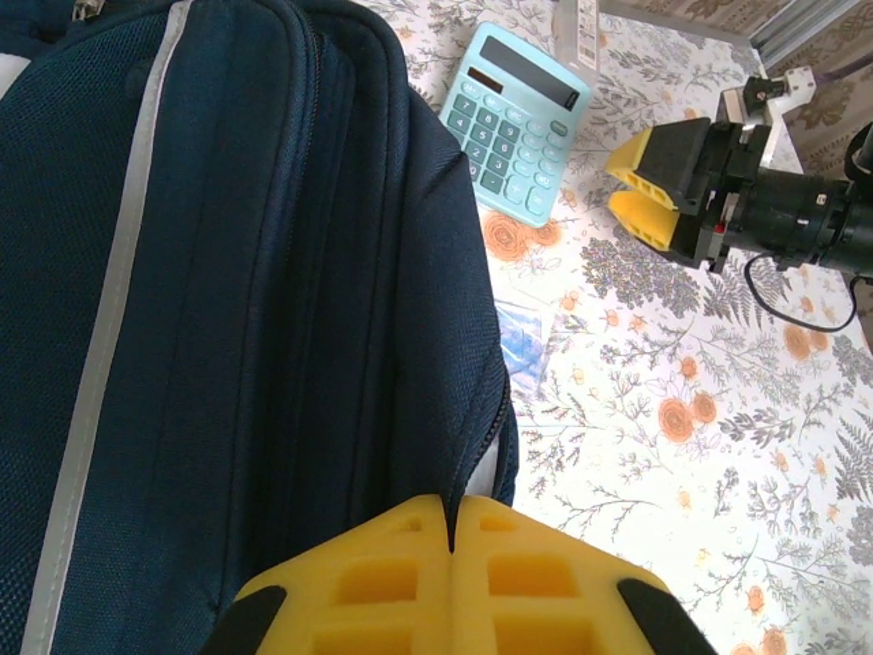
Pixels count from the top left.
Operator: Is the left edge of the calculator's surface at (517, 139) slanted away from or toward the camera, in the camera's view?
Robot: Toward the camera
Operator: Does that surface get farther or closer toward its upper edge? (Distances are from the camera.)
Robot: Farther
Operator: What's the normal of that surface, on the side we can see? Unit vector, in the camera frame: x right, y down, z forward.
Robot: x=0.37, y=-0.13, z=-0.92
